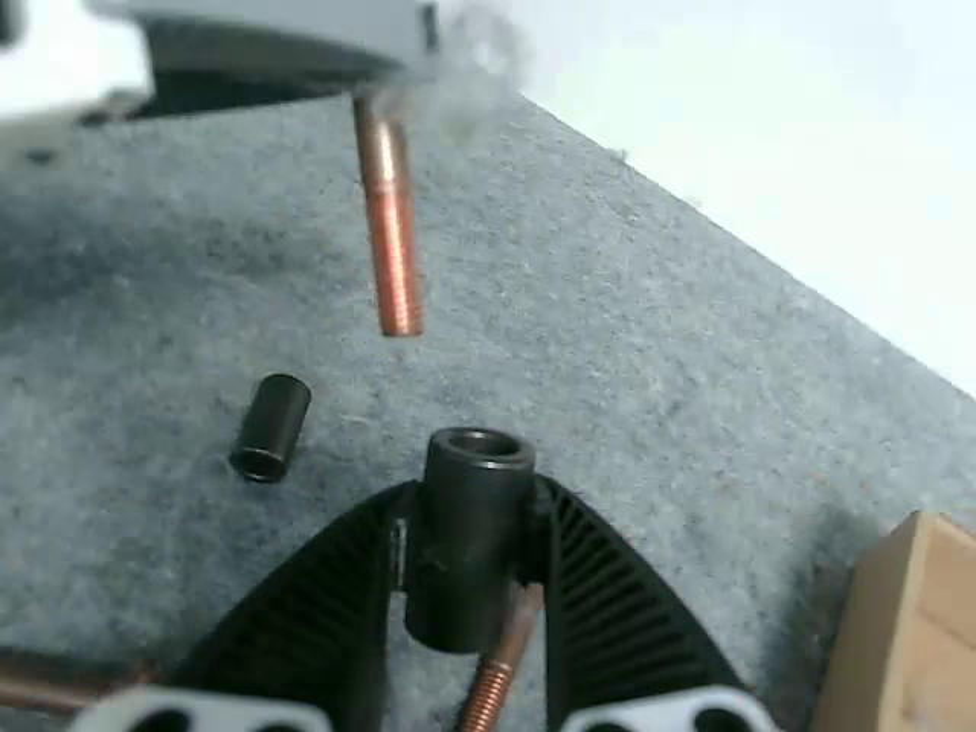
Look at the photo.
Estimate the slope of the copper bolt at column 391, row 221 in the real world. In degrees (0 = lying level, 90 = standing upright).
45°
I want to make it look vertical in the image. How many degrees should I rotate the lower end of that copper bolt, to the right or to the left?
Turn it left by 5°
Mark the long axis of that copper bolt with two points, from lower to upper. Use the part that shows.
column 400, row 336 and column 381, row 97
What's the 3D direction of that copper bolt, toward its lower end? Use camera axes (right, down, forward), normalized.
x=0.07, y=0.99, z=0.08
